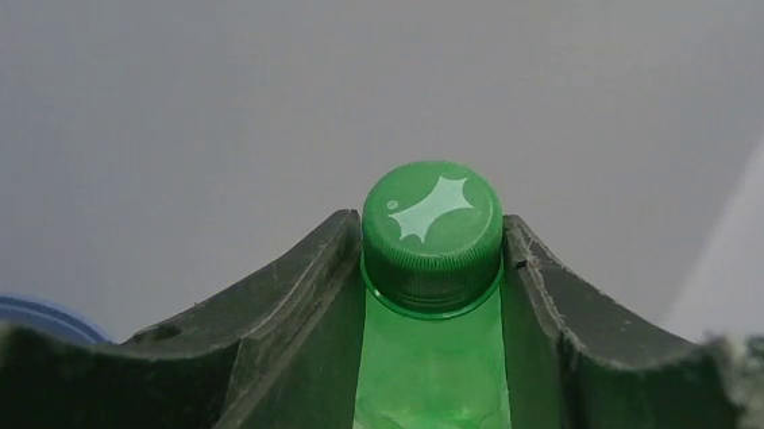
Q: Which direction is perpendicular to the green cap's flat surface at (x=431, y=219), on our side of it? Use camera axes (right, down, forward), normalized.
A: x=-0.06, y=-0.57, z=-0.82
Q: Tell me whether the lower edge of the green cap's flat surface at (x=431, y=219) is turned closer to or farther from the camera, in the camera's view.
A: Closer to the camera.
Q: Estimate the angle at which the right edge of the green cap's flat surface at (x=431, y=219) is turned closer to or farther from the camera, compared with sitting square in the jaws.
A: Farther from the camera by 2°.
